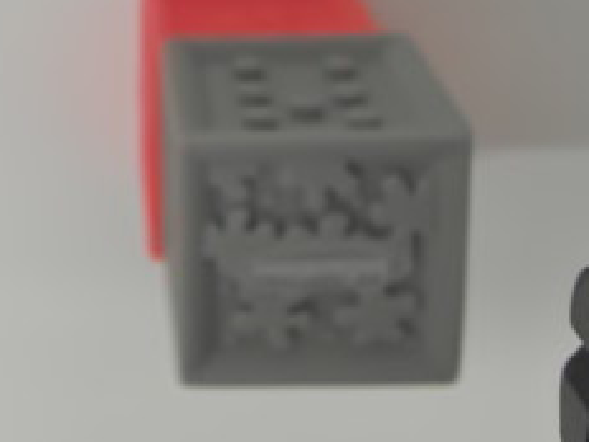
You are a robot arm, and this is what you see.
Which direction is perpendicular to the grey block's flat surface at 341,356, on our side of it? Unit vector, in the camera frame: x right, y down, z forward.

(0.14, 0.41, -0.90)

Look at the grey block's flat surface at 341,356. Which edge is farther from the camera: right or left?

The right edge

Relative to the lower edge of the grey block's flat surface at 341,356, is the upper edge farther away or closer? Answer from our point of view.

Closer

